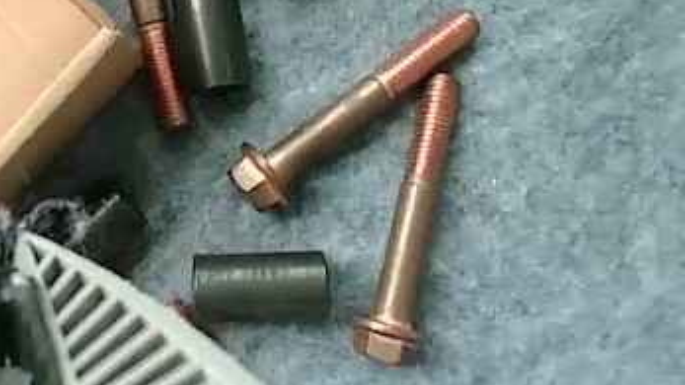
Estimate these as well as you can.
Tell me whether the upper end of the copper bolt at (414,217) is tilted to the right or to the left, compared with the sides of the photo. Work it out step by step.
Ends: upper (445,73); lower (383,362)
Result: Right
